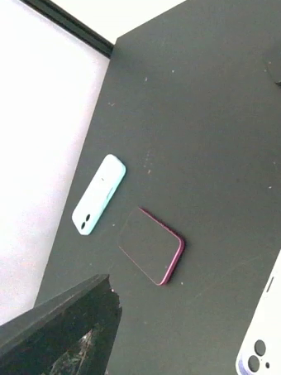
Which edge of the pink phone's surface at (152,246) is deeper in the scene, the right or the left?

Left.

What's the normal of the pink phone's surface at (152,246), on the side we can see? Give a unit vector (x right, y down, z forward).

[-0.79, -0.30, -0.53]

